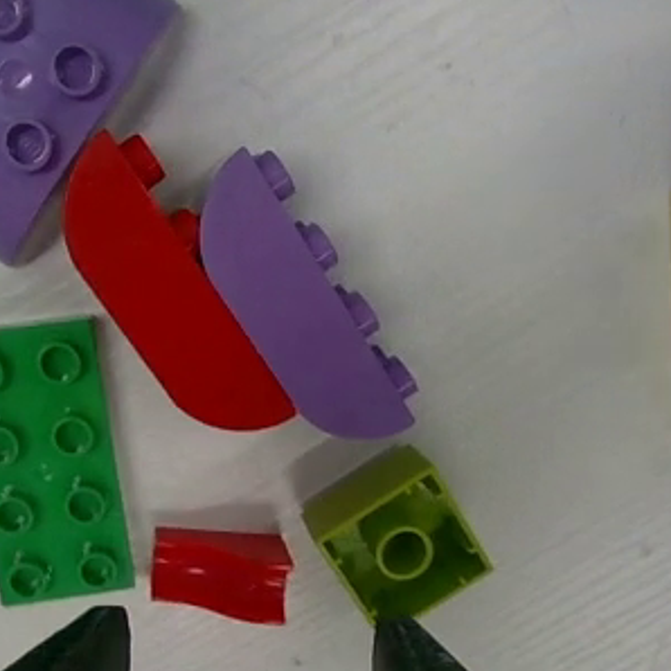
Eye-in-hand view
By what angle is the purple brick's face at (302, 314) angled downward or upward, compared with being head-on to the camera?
Down by 6 degrees
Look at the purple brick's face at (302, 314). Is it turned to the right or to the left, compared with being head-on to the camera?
Right
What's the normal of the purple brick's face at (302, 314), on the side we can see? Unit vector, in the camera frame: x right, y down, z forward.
x=0.24, y=0.13, z=-0.96
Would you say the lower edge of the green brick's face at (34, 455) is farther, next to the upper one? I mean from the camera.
Yep
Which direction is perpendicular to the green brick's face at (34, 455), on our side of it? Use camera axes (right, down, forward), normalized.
x=0.23, y=0.14, z=-0.96
